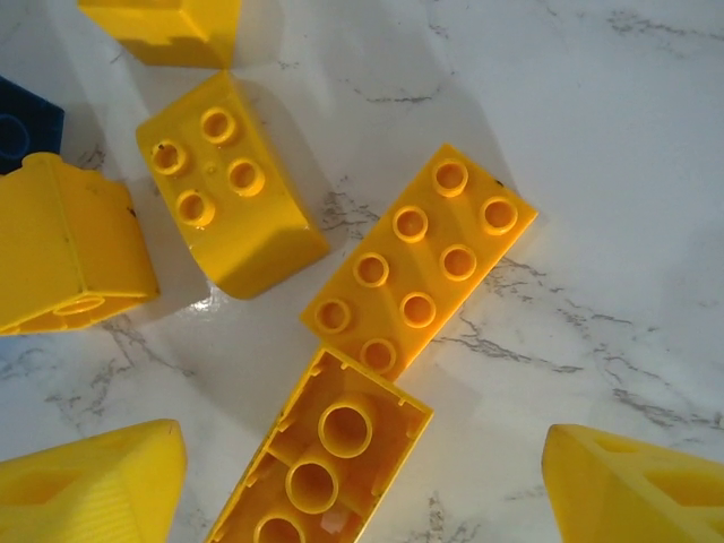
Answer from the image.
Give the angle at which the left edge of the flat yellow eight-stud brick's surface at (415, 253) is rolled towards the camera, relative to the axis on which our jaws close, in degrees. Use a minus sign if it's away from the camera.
-8
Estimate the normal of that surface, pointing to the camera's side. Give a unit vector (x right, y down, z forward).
(-0.15, -0.08, -0.99)
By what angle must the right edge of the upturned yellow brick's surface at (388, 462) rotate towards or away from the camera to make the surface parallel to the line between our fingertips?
Turn it away from the camera by 13°.
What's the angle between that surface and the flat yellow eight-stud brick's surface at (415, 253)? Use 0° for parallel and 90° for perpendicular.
6°.
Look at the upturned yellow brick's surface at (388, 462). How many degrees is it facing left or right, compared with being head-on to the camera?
Left by 11°.
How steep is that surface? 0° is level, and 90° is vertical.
6°.
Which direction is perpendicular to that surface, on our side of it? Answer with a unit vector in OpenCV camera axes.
(-0.24, -0.12, -0.96)
